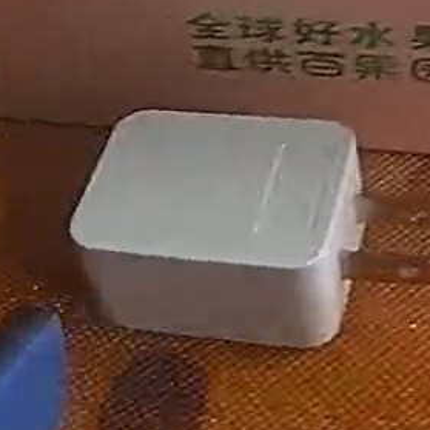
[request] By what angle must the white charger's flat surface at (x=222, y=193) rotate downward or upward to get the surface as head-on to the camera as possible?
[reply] Turn it down by 43°.
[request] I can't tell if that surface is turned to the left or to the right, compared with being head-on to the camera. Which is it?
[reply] Left.
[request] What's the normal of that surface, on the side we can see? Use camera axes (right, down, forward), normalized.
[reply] (-0.17, -0.66, -0.73)
